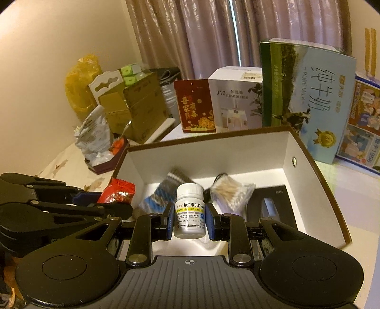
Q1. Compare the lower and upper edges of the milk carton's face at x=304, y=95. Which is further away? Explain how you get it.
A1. Normal (right, down, forward): [-0.51, 0.64, -0.58]
Result: Lower.

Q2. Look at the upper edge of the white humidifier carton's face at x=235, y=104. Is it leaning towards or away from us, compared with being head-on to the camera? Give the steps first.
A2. Normal (right, down, forward): [-0.52, 0.62, -0.58]
Result: Towards.

